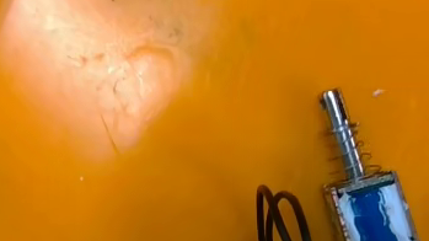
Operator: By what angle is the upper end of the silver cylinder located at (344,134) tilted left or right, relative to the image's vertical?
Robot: Left by 18°.
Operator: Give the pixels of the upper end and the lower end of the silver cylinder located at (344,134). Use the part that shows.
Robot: (329,89) and (358,179)
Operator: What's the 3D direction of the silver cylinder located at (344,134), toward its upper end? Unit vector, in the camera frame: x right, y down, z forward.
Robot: x=-0.29, y=-0.95, z=0.09
